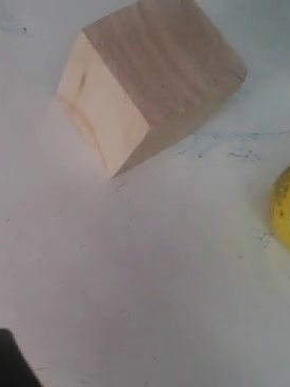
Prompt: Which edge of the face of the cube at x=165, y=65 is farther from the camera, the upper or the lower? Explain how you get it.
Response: Normal (right, down, forward): x=0.32, y=-0.33, z=-0.89
Result: Upper

